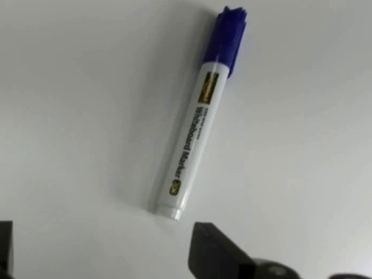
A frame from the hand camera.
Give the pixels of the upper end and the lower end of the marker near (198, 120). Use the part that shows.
(236, 7) and (166, 217)
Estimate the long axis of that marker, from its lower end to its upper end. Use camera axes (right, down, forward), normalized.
[0.27, -0.92, 0.27]
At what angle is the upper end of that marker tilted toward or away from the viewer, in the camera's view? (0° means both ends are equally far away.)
20 deg away
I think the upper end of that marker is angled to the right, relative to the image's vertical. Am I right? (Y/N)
Y
